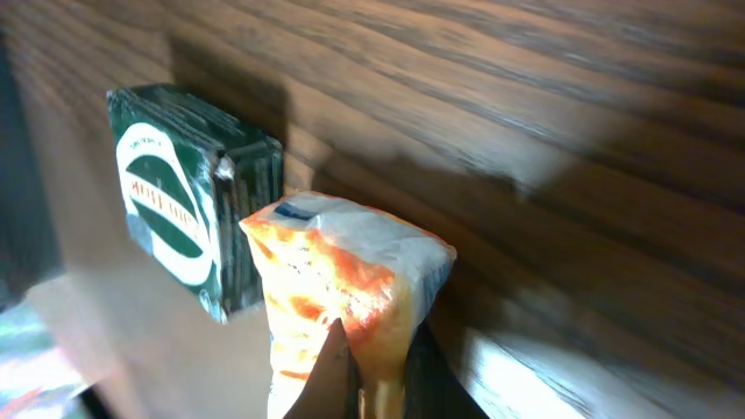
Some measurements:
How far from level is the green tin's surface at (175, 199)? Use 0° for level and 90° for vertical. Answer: 1°
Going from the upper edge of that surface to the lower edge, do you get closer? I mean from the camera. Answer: No
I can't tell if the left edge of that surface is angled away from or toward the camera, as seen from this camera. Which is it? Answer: Away
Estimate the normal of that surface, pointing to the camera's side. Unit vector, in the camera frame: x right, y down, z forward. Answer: x=-0.59, y=0.31, z=-0.75
